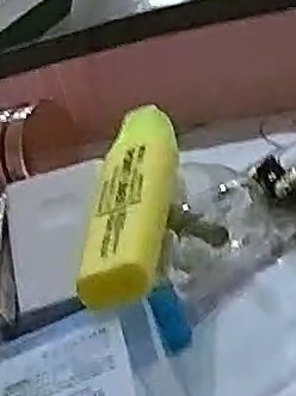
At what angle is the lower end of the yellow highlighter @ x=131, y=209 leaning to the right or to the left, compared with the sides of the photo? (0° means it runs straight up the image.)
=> To the left by 15°
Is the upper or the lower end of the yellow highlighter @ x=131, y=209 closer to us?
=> The lower end
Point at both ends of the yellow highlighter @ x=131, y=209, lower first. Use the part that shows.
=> x=107, y=312 and x=161, y=108
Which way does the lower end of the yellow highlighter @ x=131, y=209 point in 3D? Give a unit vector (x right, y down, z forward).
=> x=-0.13, y=0.52, z=-0.84
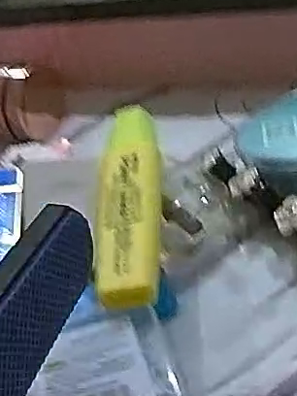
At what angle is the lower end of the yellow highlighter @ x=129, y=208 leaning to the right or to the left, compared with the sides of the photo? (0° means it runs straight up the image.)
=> To the left by 3°
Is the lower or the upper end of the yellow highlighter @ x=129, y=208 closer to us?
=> The lower end
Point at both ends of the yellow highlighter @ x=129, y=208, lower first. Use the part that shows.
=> x=125, y=310 and x=137, y=106
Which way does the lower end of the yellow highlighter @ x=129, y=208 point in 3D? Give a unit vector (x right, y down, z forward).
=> x=-0.03, y=0.70, z=-0.71
